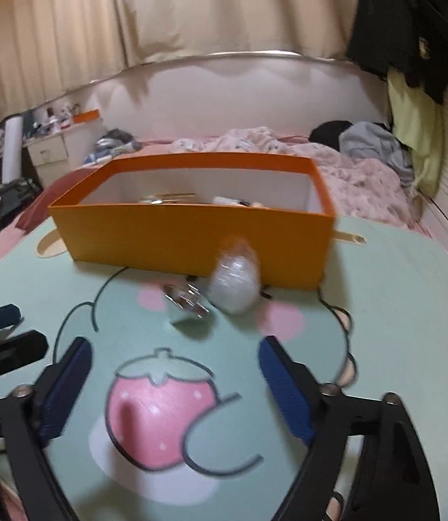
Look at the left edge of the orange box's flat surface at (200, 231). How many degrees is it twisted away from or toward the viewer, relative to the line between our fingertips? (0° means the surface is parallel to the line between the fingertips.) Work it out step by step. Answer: Normal (right, down, forward): x=-0.20, y=0.68, z=-0.70
Line between the fingertips: x=0.98, y=0.01, z=0.20
Result: Away from the viewer by 19 degrees.
